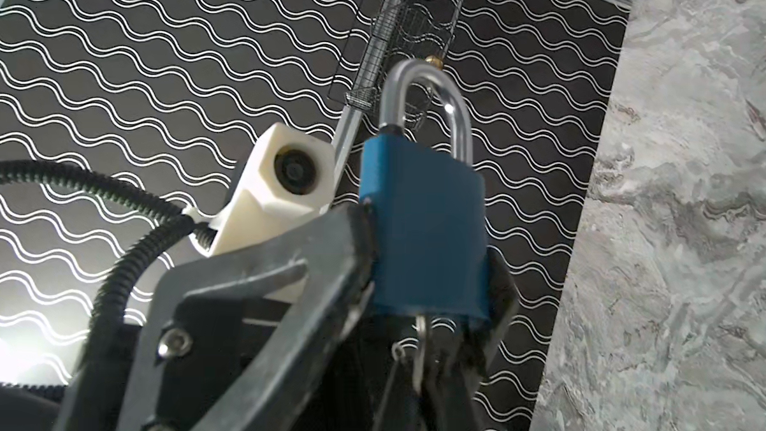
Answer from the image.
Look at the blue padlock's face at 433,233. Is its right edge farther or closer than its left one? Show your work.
Normal (right, down, forward): x=0.49, y=-0.22, z=-0.85
Result: farther
